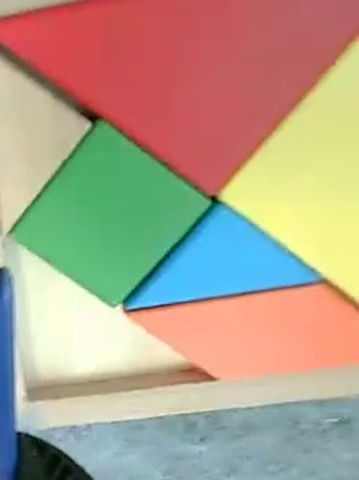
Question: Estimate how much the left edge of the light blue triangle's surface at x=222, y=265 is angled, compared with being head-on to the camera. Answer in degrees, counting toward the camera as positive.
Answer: 18

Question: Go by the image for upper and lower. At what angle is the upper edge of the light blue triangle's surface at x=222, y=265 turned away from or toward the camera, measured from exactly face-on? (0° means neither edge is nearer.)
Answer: Toward by 21°.

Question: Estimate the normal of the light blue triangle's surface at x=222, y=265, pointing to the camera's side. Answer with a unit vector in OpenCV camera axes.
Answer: (0.24, 0.31, -0.92)

